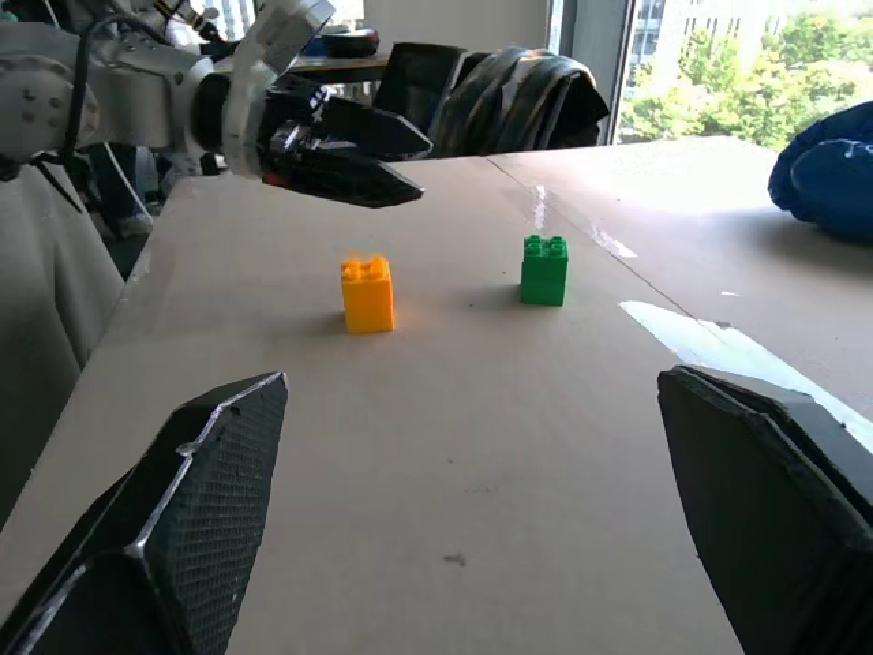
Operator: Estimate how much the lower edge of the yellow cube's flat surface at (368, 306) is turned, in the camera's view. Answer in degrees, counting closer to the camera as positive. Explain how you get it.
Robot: Normal (right, down, forward): x=0.12, y=0.59, z=-0.80
Result: -34
